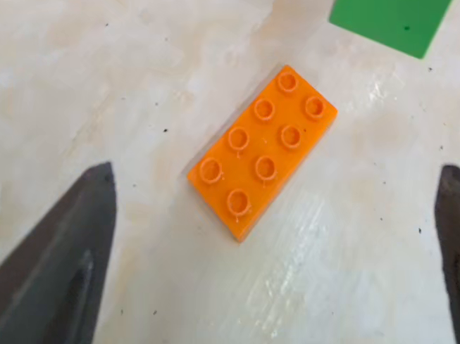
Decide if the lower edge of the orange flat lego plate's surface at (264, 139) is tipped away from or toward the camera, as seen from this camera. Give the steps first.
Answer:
Normal (right, down, forward): [-0.07, -0.25, -0.96]
Result: toward the camera
